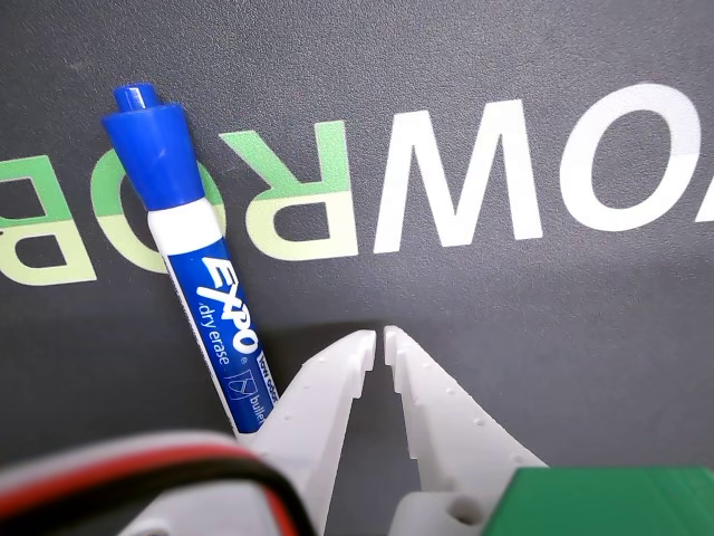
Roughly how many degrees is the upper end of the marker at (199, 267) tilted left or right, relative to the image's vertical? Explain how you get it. Ends: upper (128, 84); lower (261, 428)
Result: 21° left
